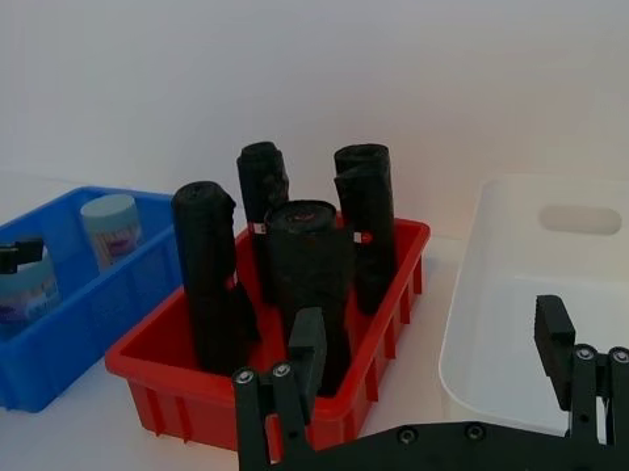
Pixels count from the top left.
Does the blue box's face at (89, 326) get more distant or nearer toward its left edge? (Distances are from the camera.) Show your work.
Normal (right, down, forward): x=0.91, y=0.20, z=-0.38
Result: Nearer.
